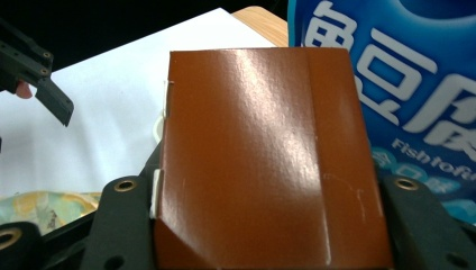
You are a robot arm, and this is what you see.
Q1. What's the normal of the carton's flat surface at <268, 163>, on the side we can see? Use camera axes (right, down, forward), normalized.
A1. x=0.00, y=-0.38, z=-0.92

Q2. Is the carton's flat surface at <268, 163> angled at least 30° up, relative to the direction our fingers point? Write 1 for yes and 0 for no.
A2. 1

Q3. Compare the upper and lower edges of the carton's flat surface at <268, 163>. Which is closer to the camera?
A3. lower

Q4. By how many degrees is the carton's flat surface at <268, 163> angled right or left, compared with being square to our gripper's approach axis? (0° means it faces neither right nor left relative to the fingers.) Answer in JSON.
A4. {"direction": "left", "degrees": 1}

